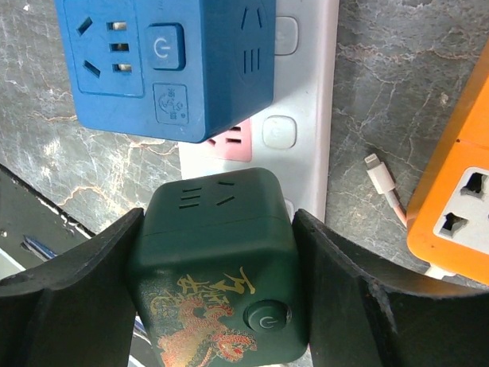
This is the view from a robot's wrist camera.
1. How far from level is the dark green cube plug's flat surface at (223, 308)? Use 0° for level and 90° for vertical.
26°
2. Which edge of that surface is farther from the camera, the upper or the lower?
the lower edge
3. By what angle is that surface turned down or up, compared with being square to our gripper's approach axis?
up by 29°
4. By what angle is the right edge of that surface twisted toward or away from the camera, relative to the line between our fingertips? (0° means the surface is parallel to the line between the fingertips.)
0°
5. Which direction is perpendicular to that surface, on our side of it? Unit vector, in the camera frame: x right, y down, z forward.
(0.05, 0.39, -0.92)
